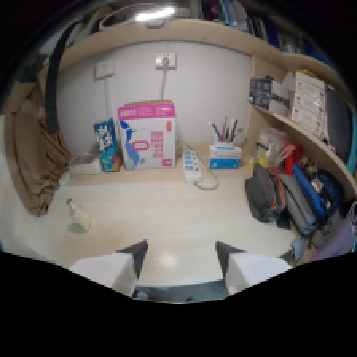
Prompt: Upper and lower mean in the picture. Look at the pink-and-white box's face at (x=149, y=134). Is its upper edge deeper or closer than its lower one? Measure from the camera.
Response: closer

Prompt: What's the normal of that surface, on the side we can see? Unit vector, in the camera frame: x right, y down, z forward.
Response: (0.09, 0.62, -0.78)

